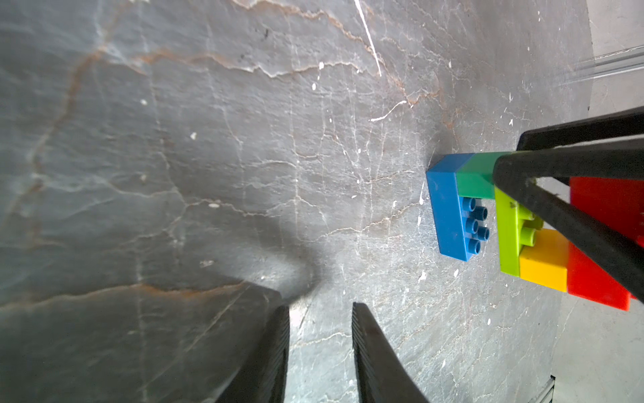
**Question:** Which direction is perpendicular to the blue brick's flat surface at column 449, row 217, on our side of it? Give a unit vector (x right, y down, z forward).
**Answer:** x=-0.73, y=0.45, z=-0.51

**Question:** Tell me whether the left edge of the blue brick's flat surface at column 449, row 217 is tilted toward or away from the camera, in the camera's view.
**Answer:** Away.

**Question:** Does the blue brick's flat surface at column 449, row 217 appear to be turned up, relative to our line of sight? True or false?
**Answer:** False.

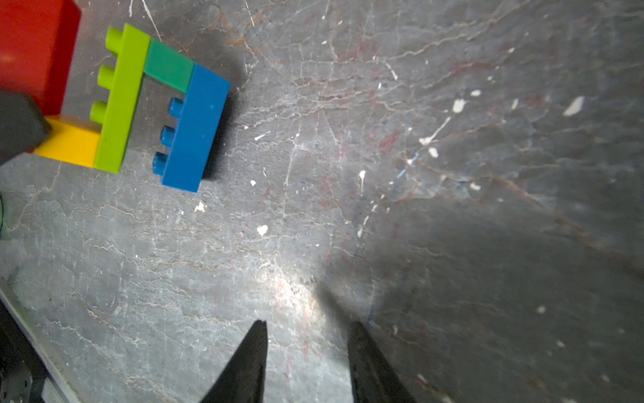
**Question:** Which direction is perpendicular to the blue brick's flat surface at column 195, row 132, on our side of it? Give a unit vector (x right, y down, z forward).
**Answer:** x=0.57, y=0.37, z=-0.73

